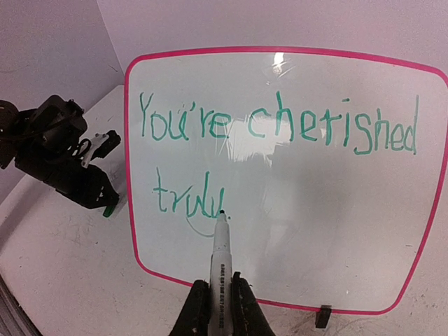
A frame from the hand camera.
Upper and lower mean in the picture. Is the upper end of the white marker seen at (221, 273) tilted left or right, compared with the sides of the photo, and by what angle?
Right by 1°

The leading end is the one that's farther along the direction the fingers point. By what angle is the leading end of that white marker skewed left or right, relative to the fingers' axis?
Right by 1°

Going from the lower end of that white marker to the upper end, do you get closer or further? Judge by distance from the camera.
Further

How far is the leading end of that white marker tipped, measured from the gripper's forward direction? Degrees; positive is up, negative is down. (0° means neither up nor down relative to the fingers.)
-5

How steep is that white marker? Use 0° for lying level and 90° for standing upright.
26°

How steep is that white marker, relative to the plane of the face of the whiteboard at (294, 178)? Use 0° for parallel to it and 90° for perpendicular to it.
71°

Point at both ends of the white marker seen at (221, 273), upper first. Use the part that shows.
(222, 210) and (219, 335)

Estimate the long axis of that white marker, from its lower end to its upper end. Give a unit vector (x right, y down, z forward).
(0.00, -0.37, 0.93)

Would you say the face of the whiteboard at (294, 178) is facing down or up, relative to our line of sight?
Down

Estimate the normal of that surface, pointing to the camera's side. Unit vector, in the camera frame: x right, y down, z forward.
(-0.31, 0.24, -0.92)

